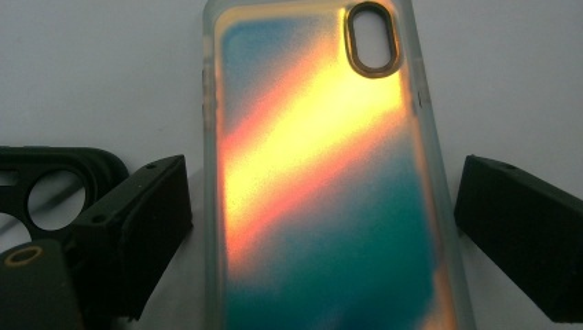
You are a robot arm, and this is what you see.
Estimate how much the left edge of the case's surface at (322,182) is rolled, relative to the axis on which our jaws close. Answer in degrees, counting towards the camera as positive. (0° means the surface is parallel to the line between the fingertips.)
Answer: -1
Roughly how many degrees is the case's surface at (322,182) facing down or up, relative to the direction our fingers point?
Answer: up by 31°
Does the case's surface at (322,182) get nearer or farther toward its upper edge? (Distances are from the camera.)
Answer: farther
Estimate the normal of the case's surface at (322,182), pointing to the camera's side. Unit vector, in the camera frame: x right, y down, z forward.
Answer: x=-0.02, y=-0.23, z=-0.97
